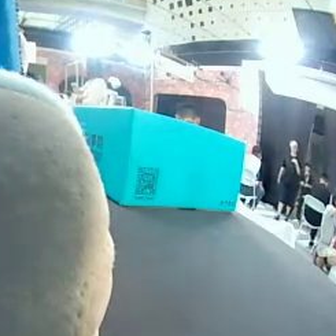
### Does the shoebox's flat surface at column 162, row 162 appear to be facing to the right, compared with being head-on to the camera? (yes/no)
Yes.

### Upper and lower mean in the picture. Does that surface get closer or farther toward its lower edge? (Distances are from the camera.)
Farther.

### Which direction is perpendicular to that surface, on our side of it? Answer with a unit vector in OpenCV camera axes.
(0.64, 0.22, -0.74)

